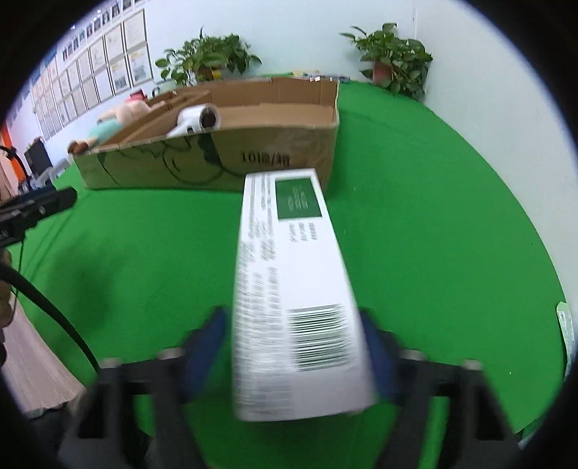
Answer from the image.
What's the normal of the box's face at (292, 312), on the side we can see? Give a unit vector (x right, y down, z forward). (-0.04, -0.65, -0.76)
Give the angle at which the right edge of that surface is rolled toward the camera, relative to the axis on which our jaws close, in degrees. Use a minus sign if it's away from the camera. 2
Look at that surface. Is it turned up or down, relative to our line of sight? up
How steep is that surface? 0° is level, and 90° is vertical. 3°
